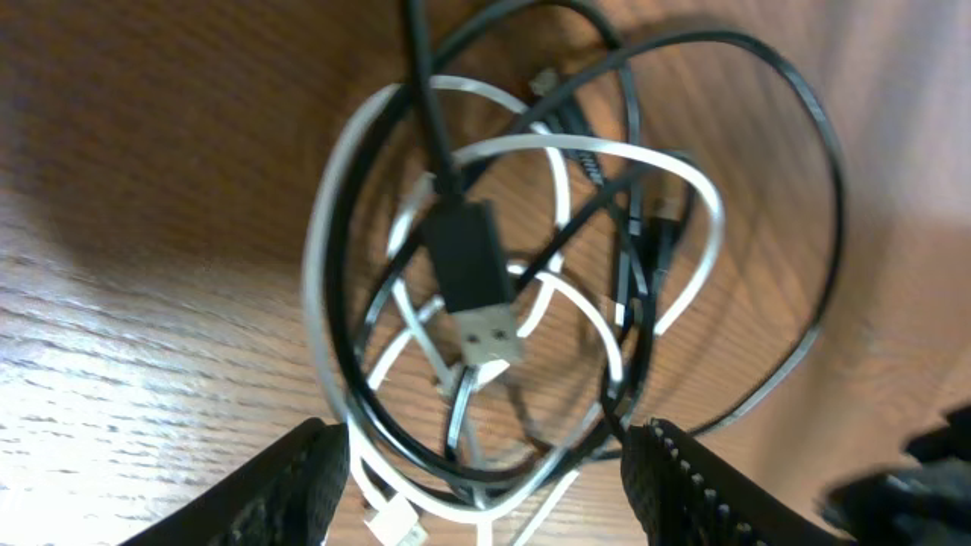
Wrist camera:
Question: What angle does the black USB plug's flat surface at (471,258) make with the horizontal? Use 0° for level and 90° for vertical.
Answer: 42 deg.

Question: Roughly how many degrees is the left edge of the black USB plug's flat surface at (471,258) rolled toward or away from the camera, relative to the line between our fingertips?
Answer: 6 deg away.

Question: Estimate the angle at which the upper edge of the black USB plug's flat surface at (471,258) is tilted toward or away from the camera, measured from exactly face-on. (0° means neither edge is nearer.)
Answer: 13 deg toward.

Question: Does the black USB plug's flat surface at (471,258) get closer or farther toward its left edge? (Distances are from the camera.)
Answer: Farther.

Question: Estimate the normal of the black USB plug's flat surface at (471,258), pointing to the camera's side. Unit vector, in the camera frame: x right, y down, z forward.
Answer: [-0.12, 0.25, -0.96]

